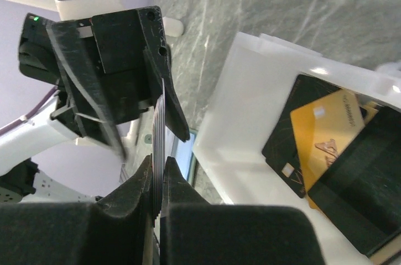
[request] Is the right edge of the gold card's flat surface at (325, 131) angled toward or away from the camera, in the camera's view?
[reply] toward
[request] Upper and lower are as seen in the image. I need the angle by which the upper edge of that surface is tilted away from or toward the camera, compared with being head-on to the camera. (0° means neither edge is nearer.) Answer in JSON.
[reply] {"direction": "away", "degrees": 8}
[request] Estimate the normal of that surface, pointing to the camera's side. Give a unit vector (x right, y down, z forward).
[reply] [-0.86, -0.11, -0.50]
